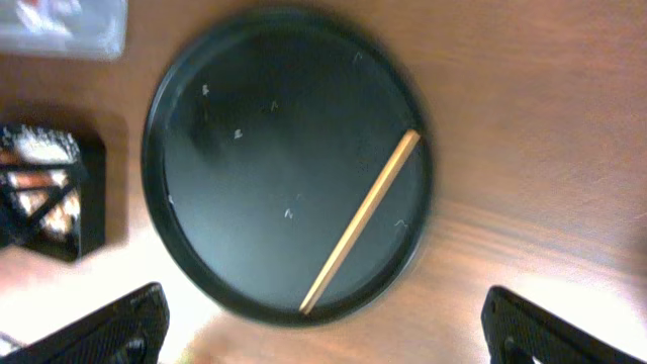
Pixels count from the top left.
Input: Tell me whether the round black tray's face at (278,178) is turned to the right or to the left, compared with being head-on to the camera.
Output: Left
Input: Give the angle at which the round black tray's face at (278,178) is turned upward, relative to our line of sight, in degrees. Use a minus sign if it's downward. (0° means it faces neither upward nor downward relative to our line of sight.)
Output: -7
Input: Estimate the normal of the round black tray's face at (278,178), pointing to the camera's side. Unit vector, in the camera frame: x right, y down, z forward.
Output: [-0.31, 0.11, -0.95]
